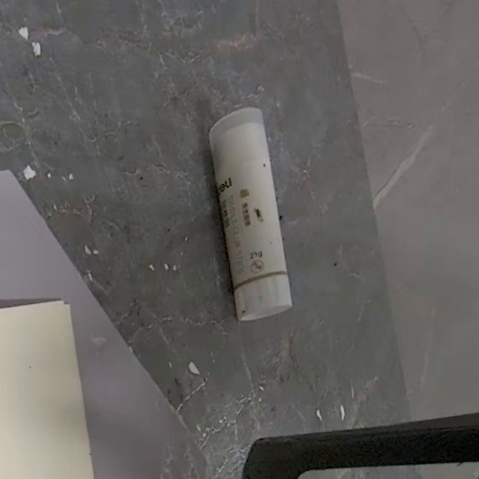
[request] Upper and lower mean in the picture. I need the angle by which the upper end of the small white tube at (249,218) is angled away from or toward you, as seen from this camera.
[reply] 17° away
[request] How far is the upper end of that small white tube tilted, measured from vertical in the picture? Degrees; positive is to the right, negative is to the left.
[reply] -8
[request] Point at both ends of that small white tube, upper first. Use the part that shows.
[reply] (233,111) and (263,317)
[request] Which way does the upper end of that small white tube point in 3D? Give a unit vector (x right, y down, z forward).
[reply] (-0.21, -0.94, 0.26)
